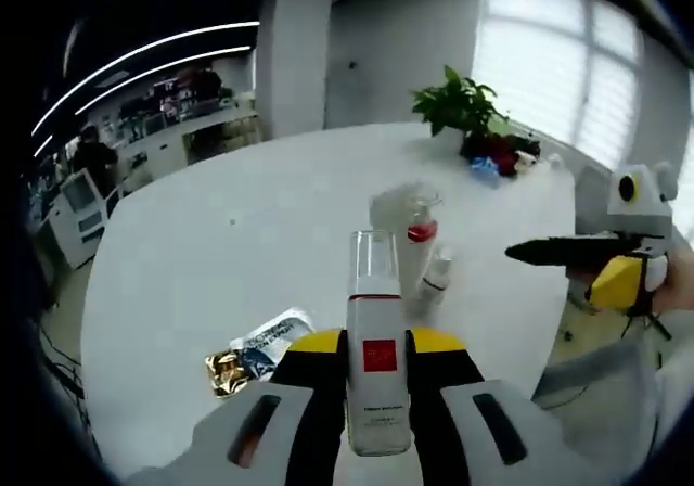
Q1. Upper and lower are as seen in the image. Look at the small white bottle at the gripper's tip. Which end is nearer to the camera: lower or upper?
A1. Lower

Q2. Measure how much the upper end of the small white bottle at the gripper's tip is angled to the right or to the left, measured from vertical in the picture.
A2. 3° left

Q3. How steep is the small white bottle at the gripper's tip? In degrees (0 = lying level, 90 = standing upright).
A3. 16°

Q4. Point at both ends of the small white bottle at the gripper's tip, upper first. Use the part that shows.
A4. (371, 231) and (381, 454)

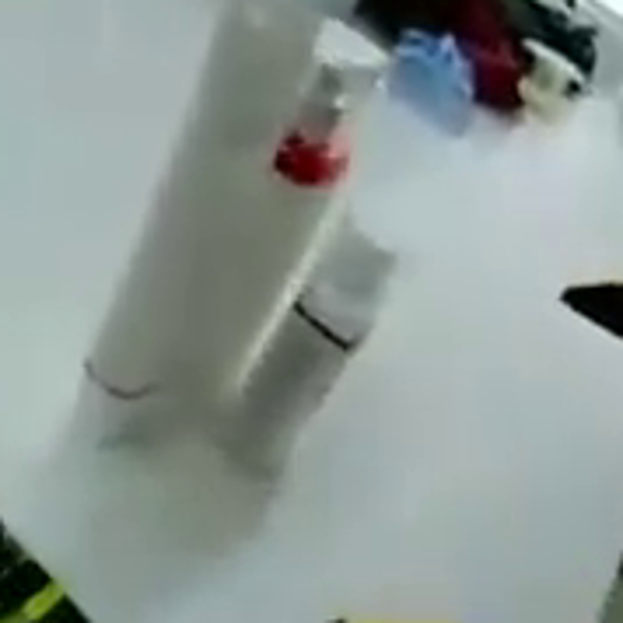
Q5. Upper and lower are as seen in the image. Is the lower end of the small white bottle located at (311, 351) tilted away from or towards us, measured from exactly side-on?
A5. Away

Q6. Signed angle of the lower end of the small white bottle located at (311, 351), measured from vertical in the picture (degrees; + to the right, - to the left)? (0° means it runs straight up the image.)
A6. -31

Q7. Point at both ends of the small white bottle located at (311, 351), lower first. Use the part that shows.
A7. (242, 460) and (374, 238)

